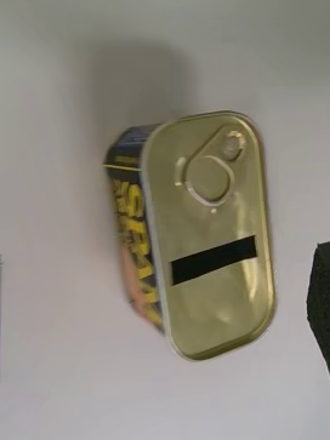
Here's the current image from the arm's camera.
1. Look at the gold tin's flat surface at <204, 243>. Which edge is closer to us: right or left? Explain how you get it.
Normal (right, down, forward): [0.42, 0.19, -0.89]
Result: The left edge.
